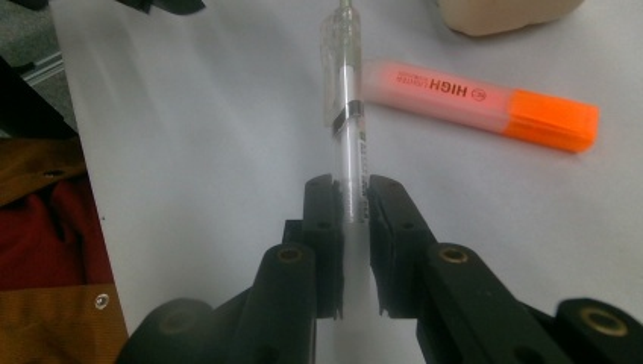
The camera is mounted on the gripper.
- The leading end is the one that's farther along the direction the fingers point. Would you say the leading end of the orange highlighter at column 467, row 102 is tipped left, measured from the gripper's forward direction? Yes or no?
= yes
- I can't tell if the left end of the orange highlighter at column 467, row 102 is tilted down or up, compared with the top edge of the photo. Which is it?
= up
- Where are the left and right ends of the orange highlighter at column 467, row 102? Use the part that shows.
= column 361, row 76 and column 598, row 133
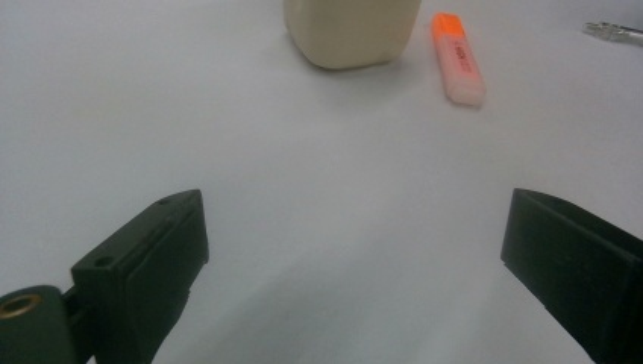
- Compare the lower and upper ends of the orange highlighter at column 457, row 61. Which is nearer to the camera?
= lower
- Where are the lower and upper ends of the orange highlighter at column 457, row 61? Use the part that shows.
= column 471, row 108 and column 442, row 11
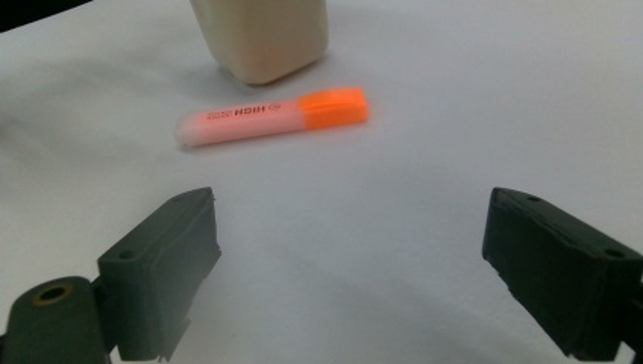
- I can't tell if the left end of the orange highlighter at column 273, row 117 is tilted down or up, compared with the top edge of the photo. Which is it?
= down
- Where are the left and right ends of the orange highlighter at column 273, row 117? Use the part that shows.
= column 175, row 134 and column 366, row 102
